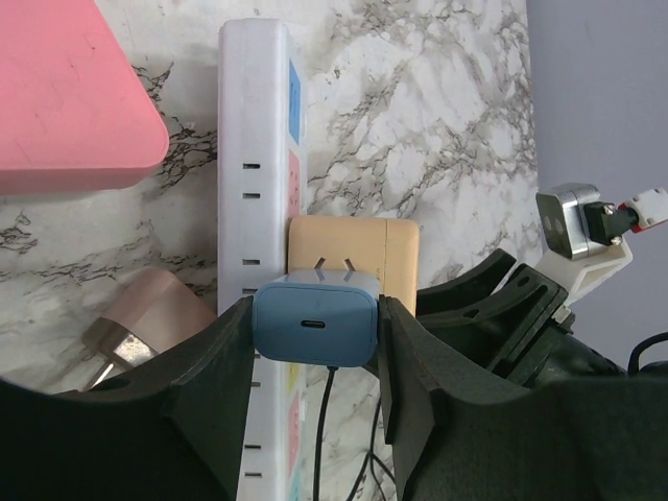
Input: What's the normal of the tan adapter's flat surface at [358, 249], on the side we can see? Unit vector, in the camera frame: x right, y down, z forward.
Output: x=-0.07, y=0.03, z=-1.00
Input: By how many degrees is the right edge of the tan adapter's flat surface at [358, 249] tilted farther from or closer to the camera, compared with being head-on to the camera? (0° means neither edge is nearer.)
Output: closer by 1°
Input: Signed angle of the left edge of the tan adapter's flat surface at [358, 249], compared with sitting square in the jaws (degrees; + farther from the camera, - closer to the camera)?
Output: 4
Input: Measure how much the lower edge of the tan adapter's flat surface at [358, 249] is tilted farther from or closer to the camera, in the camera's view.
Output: farther by 2°
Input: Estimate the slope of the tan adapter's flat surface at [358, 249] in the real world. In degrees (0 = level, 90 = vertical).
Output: 51°
